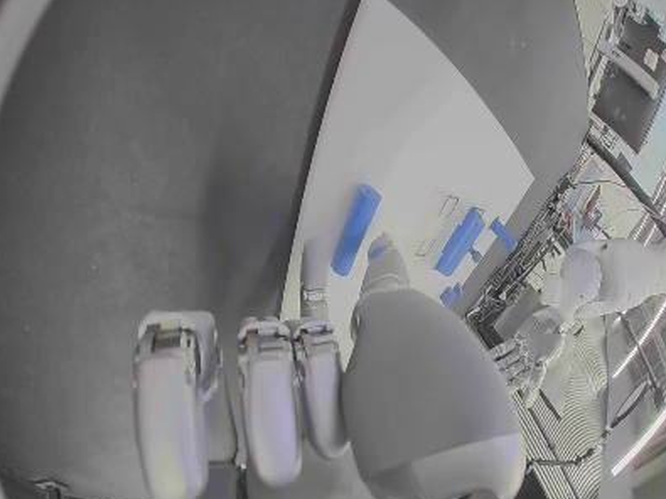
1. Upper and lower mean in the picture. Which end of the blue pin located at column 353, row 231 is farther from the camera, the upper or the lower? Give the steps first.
Ends: upper column 371, row 188; lower column 336, row 273
Axis, lower to upper (right, down, forward): [0.33, -0.73, -0.60]
Result: Lower.
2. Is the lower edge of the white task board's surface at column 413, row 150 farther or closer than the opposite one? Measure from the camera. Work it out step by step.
Normal (right, down, forward): [0.46, 0.60, -0.66]
Result: Farther.
